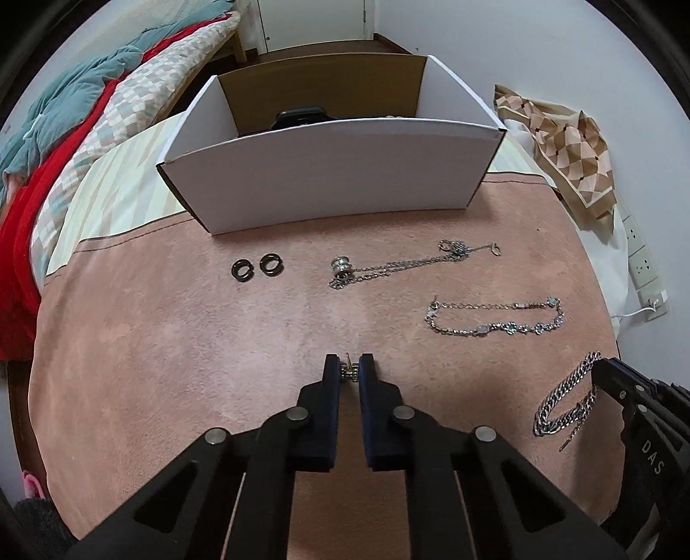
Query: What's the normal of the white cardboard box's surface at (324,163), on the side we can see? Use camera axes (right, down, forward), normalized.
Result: x=0.12, y=0.91, z=-0.39
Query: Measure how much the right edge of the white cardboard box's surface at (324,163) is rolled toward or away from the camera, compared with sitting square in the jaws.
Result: Away from the camera by 7 deg
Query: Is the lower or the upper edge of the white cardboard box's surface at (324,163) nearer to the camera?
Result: The upper edge
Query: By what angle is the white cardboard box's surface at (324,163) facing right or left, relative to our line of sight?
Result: Right by 6 deg
